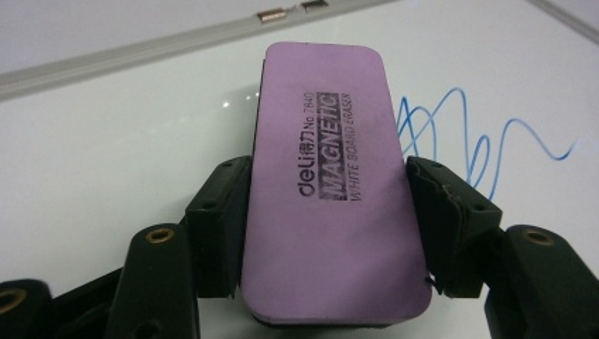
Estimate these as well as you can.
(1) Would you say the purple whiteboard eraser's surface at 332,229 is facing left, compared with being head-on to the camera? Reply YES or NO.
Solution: NO
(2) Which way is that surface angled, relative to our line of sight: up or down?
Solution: Up
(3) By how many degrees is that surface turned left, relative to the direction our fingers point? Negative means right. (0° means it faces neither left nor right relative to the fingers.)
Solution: -8
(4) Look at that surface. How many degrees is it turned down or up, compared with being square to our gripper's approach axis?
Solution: 45 deg up
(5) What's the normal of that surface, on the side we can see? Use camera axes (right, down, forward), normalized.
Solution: [0.10, -0.44, -0.89]
